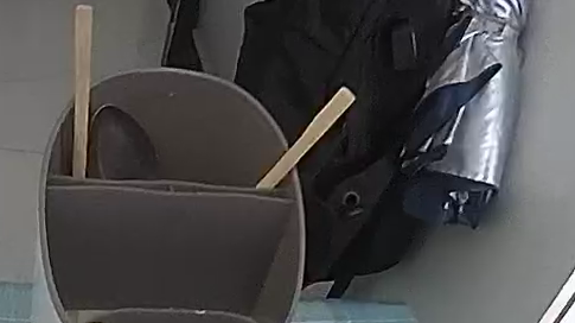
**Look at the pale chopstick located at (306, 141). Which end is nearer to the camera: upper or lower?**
upper

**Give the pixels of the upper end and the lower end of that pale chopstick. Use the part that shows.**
(350, 91) and (260, 192)

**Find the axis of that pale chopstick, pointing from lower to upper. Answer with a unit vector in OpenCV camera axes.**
(0.63, -0.69, -0.36)

